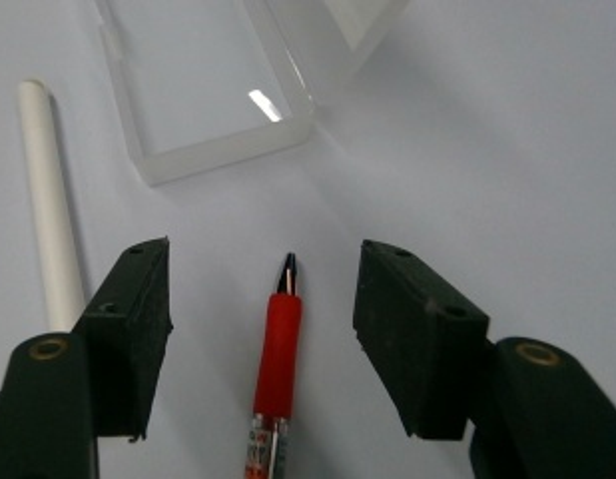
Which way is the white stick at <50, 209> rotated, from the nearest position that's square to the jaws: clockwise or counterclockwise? counterclockwise
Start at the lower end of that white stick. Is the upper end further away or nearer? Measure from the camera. further away
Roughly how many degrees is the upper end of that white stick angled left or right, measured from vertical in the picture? 9° left
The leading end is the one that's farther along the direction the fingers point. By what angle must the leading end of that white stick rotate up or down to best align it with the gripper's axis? turn it 52° down
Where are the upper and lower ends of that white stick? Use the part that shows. <29, 80> and <70, 329>
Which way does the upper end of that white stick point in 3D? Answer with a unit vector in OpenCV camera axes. x=-0.34, y=-0.90, z=0.27
